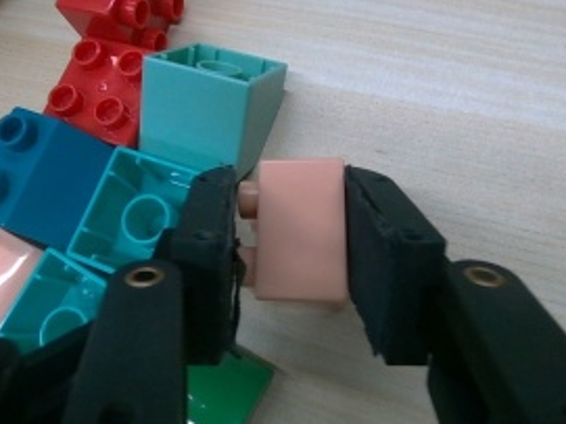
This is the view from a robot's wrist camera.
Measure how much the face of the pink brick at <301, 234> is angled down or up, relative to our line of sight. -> 11° up
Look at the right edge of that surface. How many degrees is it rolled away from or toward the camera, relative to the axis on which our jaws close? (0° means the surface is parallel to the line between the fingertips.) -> 6° toward the camera
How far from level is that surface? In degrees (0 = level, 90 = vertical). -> 4°
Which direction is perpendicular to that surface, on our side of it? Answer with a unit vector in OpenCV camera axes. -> [-0.03, -0.23, -0.97]
